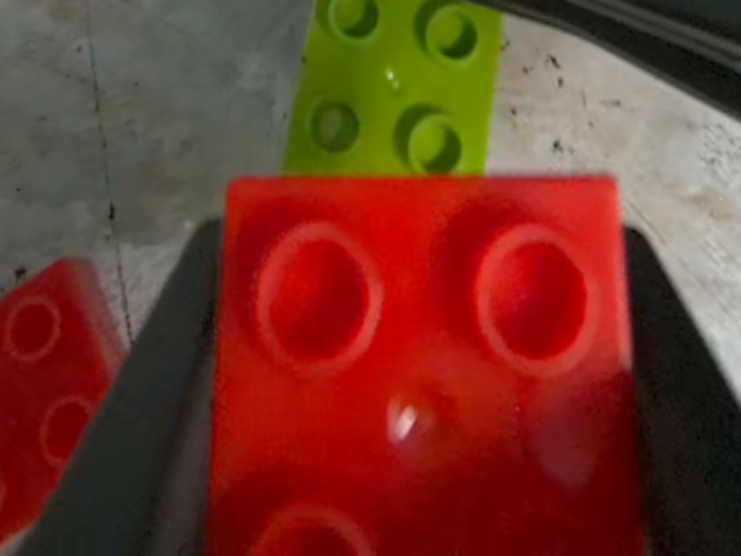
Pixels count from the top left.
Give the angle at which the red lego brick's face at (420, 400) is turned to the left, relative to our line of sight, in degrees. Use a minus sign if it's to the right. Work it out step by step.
Normal (right, down, forward): [0.01, 0.06, -1.00]
Result: -3
